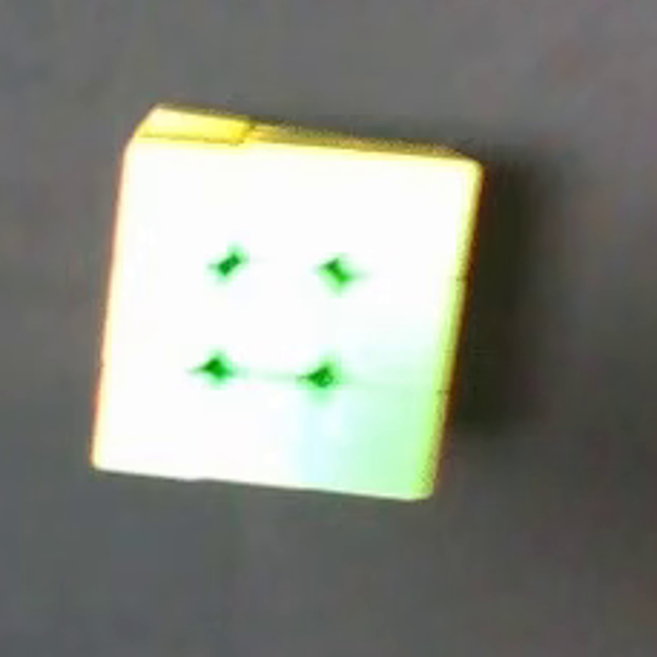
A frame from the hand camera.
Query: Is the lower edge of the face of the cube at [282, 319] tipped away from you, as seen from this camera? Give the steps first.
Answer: Normal (right, down, forward): [0.06, 0.22, -0.97]
Result: yes
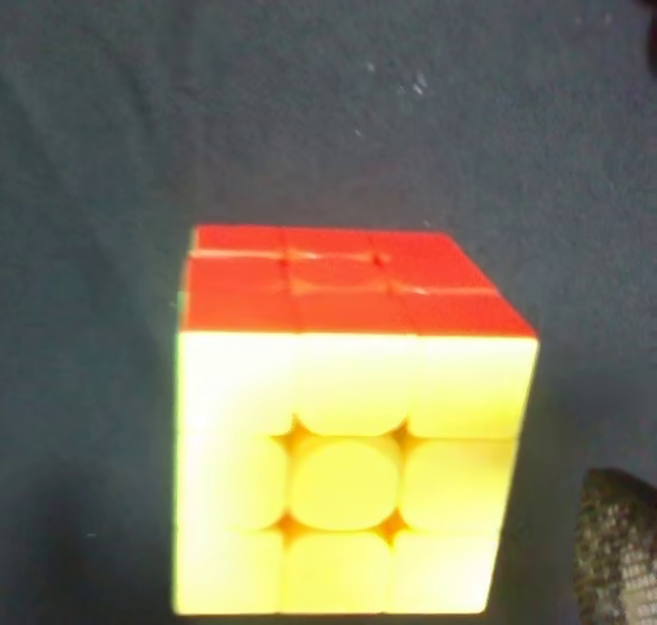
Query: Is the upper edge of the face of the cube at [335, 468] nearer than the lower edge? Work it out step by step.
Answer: Normal (right, down, forward): [0.15, 0.38, -0.91]
Result: yes
